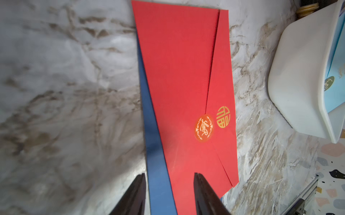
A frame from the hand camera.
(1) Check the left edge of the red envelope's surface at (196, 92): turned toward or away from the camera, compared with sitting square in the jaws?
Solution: Toward.
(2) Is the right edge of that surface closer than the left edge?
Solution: No.
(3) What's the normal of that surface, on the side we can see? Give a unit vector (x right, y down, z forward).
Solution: [0.49, 0.08, -0.87]
